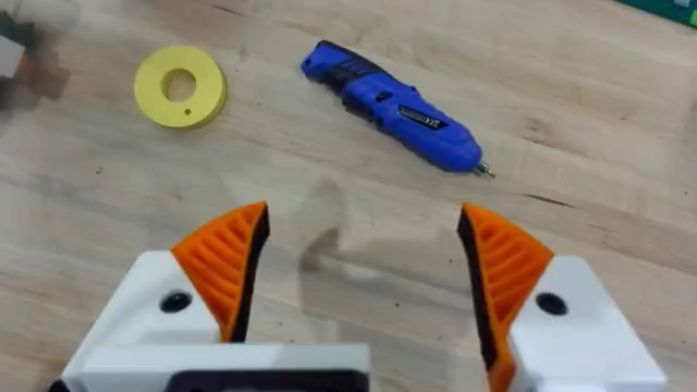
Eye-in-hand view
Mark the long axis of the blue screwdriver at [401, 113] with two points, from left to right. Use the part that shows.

[310, 50] and [493, 176]

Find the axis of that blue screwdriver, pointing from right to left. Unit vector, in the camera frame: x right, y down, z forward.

(-0.81, -0.58, 0.07)

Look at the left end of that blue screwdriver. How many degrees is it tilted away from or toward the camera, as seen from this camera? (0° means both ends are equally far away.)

away by 5°

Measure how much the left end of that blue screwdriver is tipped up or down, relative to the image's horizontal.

up by 35°

